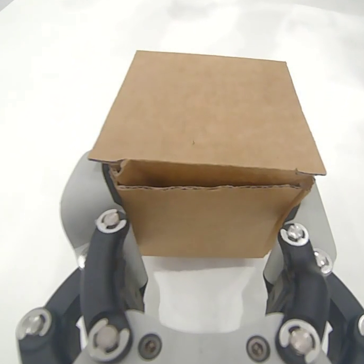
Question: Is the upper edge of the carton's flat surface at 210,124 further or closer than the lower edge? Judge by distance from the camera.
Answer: Further

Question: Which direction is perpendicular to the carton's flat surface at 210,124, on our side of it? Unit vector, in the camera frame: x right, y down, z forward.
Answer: (0.00, -0.61, -0.80)

